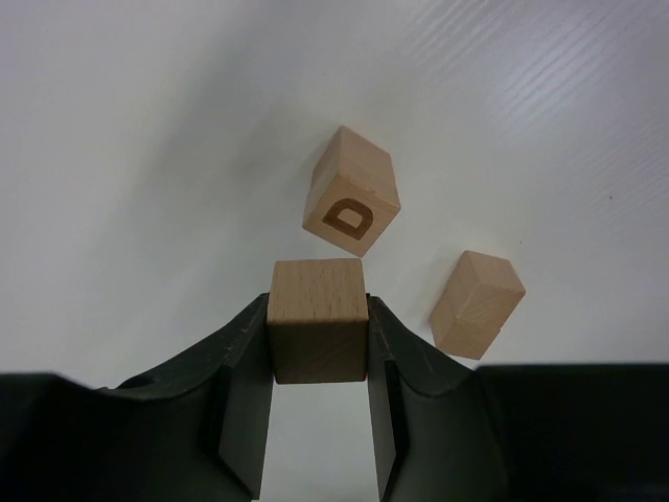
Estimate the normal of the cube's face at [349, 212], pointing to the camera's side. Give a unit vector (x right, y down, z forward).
x=-0.04, y=0.57, z=-0.82
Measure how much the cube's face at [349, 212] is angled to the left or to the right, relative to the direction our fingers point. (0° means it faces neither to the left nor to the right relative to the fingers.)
Left by 3°.
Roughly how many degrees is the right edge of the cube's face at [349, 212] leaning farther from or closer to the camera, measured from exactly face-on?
Closer by 1°.
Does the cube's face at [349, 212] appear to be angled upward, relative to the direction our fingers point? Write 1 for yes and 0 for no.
1
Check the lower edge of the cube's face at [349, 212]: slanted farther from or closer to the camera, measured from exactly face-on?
Farther.
